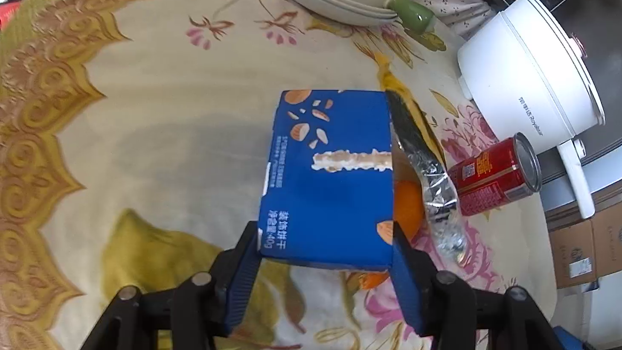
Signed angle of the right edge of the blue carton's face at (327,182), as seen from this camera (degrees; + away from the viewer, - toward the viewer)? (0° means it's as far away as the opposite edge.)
-1
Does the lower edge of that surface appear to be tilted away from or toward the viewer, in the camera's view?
Toward the viewer.
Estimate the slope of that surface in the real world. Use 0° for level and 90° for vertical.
28°.
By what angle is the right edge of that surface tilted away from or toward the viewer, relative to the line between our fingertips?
3° toward the viewer.
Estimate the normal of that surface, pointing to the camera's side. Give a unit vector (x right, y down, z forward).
x=-0.08, y=-0.36, z=-0.93
